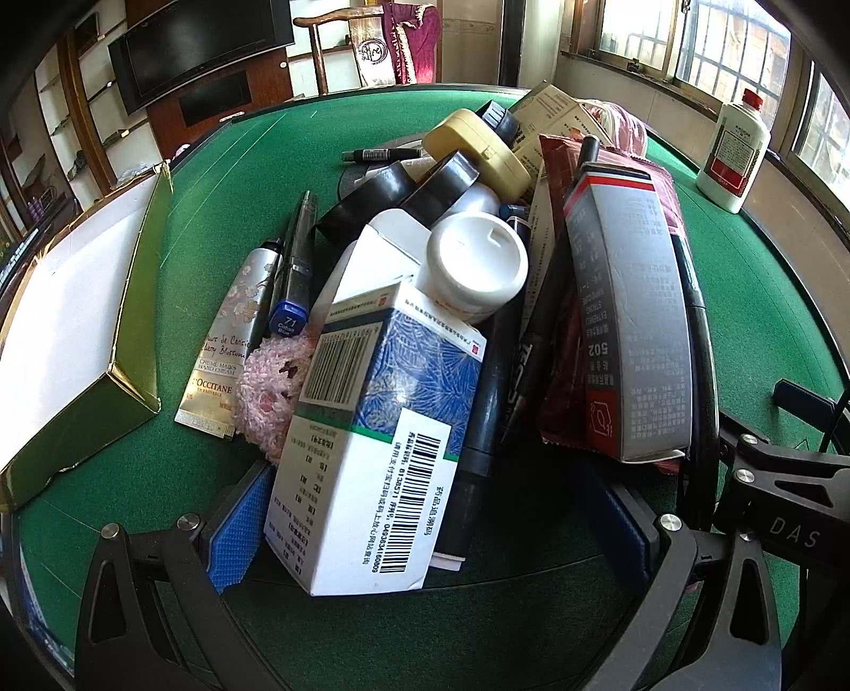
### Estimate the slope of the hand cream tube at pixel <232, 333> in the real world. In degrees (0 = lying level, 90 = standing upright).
11 degrees

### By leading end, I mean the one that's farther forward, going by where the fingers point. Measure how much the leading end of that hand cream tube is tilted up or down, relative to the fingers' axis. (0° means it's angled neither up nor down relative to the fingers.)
Up by 55 degrees

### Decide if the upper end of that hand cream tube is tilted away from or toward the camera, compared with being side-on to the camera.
Away

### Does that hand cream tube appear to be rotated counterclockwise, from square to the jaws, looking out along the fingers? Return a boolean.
False

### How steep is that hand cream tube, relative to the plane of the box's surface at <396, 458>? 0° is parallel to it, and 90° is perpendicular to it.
1 degree

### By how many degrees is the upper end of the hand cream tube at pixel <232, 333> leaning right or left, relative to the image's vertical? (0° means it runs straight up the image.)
Right by 23 degrees

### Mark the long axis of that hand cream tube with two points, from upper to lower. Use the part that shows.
<277, 241> and <198, 430>

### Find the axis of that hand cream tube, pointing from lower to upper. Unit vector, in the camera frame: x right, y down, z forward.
(0.24, -0.90, 0.36)

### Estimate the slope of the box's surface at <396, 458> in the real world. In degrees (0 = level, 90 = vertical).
46 degrees

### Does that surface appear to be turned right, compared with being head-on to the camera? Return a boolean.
True

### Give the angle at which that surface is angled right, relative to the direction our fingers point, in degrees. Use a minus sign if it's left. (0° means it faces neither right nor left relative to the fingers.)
41

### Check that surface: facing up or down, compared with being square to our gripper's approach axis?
Up

